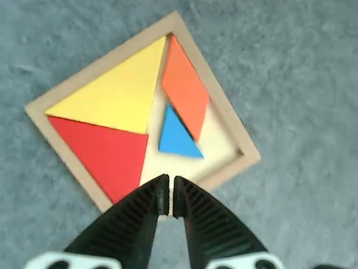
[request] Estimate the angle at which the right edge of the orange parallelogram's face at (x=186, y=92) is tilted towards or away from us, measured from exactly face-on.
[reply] 6 degrees away from us
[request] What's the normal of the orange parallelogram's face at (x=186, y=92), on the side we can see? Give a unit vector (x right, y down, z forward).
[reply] x=0.08, y=0.13, z=-0.99
